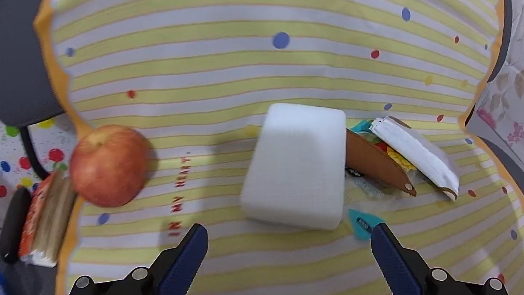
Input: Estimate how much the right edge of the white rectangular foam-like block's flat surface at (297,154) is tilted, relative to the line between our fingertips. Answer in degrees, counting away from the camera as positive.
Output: -2
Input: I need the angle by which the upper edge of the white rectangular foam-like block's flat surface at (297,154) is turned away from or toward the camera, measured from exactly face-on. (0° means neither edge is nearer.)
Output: 35° away
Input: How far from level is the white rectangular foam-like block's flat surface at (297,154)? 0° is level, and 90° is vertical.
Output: 15°
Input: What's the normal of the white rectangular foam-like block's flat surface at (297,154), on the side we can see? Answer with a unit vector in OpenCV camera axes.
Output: x=-0.11, y=-0.60, z=-0.79
